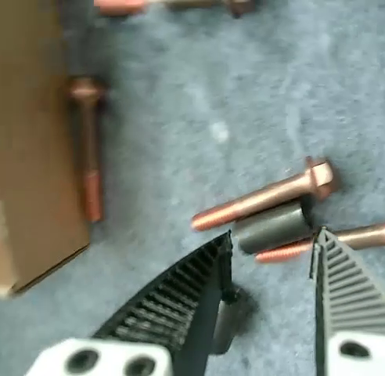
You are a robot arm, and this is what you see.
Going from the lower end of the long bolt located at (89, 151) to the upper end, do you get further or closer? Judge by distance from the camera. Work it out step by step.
Ends: upper (85, 77); lower (94, 222)
Axis, lower to upper (right, down, forward): [0.05, -0.91, -0.40]
Result: Closer
